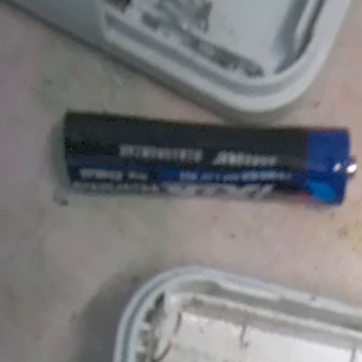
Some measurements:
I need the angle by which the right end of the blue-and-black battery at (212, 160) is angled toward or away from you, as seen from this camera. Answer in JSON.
{"direction": "toward", "degrees": 3}
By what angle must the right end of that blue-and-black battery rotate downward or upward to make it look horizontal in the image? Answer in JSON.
{"turn": "up", "degrees": 3}
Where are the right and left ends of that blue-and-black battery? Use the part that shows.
(355, 167) and (63, 153)
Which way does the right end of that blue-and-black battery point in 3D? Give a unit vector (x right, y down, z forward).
(1.00, 0.01, -0.09)
